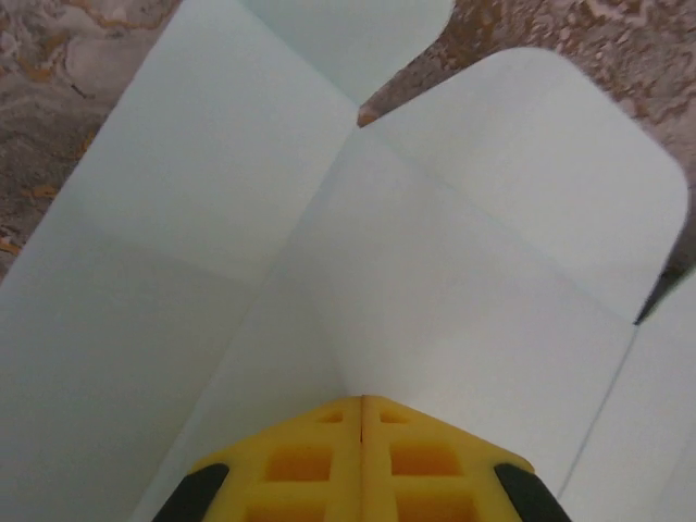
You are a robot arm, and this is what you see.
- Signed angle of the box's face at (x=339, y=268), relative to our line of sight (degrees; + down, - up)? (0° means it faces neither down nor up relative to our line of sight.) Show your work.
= Normal (right, down, forward): (0.29, 0.07, -0.96)
Result: 5
